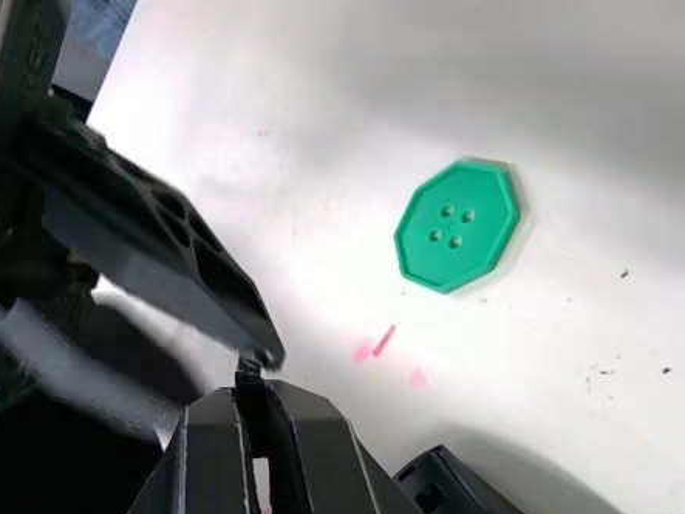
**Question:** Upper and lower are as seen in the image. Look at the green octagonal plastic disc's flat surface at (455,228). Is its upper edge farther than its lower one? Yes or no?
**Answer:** Yes

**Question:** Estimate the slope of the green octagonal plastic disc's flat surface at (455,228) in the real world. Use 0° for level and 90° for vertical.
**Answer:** 2°

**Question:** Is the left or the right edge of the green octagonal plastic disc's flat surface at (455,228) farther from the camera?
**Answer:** Left

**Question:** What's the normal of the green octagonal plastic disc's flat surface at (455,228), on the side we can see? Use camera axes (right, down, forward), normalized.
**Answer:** [-0.67, -0.27, -0.69]

